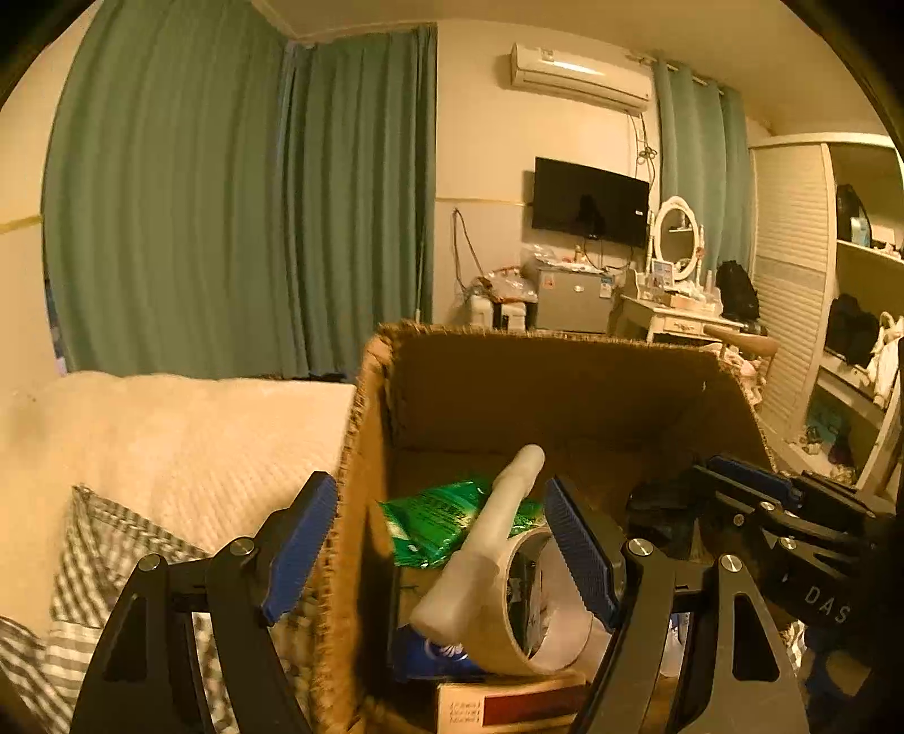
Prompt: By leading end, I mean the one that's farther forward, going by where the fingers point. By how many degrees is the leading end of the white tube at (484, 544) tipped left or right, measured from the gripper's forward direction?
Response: 28° right

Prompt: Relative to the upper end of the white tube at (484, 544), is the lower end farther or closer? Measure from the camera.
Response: closer

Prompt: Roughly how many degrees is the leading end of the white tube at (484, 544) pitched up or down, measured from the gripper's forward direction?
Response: 13° up

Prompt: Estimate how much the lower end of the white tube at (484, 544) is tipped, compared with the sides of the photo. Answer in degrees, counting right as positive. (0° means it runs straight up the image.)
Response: -27

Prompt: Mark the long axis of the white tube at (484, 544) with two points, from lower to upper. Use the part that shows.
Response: (430, 639) and (532, 443)

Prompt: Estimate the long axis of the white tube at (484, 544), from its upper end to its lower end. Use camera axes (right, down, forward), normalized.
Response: (-0.42, 0.37, -0.83)

